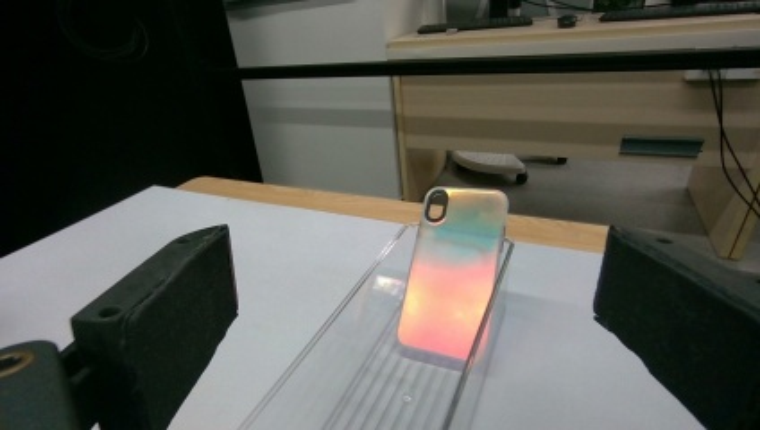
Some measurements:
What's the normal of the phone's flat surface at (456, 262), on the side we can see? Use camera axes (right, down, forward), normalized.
x=-0.39, y=-0.37, z=-0.84
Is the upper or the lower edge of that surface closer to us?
The lower edge.
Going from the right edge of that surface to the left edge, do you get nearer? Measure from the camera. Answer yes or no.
No.
